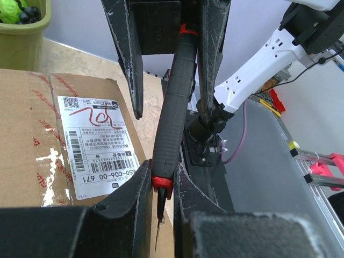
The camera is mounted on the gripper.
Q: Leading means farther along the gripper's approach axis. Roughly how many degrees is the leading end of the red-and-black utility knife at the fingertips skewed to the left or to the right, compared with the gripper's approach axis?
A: Right by 10°.
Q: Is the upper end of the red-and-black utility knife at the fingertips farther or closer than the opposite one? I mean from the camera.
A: Farther.
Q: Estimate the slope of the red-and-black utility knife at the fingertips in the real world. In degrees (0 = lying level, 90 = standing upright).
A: 24°.
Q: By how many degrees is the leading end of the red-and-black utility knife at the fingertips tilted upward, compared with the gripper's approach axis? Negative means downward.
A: 22
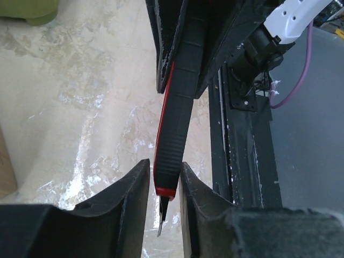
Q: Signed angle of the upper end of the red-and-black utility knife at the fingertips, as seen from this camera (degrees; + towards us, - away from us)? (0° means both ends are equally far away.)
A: -4
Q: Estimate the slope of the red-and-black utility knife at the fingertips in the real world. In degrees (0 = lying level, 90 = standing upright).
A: 24°.
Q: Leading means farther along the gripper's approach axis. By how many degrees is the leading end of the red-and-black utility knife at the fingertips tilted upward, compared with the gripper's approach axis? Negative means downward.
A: 42
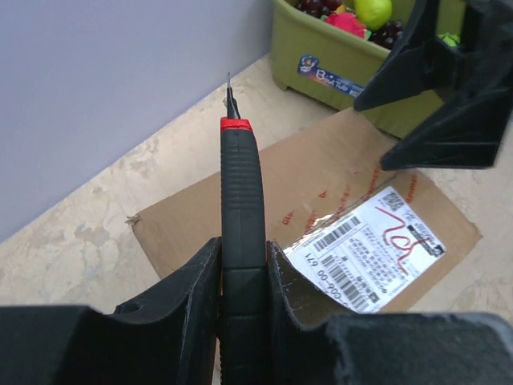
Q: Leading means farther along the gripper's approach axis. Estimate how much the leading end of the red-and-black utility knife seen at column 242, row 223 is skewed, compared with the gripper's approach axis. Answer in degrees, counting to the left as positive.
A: 3
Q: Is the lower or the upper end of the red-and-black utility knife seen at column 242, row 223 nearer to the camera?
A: Lower.
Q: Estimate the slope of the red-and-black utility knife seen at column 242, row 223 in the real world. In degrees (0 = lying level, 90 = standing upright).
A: 10°.
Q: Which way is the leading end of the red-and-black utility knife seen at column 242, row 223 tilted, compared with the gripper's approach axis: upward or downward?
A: Up.
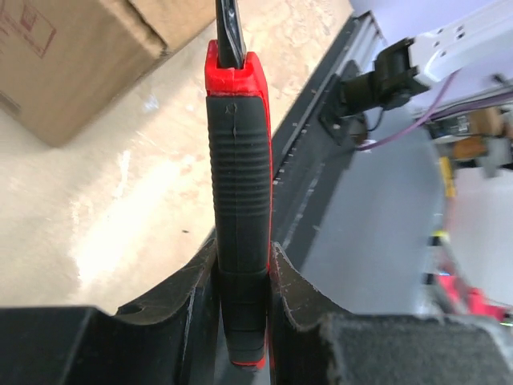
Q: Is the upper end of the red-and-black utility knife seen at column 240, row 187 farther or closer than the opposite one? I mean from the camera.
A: Closer.
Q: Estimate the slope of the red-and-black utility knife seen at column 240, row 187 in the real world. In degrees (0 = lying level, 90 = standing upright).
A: 25°.
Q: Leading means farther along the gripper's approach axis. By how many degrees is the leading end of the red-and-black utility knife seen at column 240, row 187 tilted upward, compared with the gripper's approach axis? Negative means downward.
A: 67
